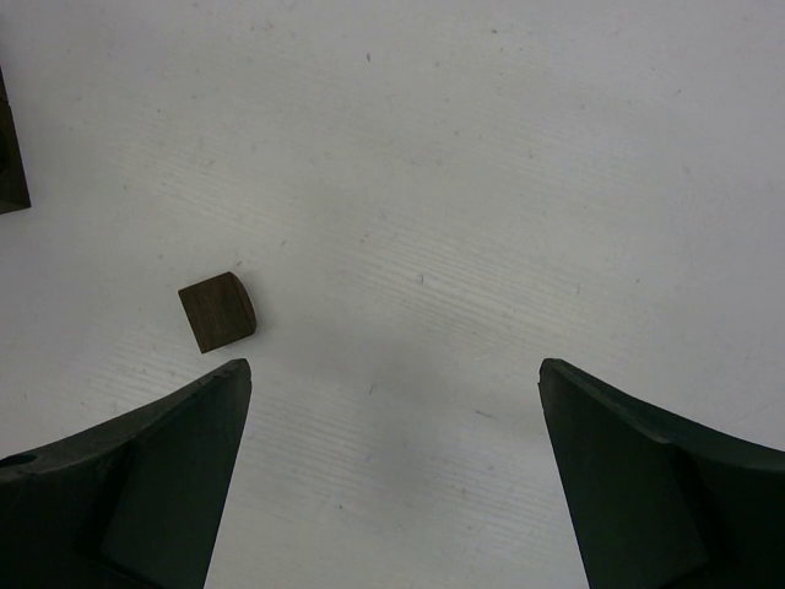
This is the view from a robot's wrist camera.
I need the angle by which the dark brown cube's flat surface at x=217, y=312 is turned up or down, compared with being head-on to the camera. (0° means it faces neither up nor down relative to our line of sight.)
1° up
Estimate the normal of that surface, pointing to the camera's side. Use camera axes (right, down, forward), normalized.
x=0.00, y=-0.05, z=-1.00
